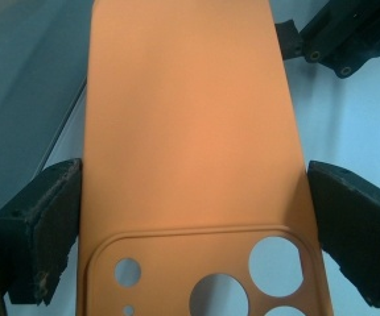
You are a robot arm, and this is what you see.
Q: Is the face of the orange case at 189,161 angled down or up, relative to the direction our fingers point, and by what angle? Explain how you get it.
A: Normal (right, down, forward): x=0.06, y=-0.32, z=-0.95
Fingers: x=-0.07, y=-0.30, z=0.95
Result: 36 degrees up
